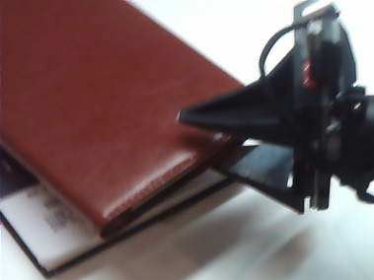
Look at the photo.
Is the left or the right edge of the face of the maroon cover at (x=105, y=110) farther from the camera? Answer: the left edge
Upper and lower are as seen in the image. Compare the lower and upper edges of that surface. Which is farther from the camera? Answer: the upper edge
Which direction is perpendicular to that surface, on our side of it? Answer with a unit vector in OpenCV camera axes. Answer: (-0.11, -0.70, -0.71)
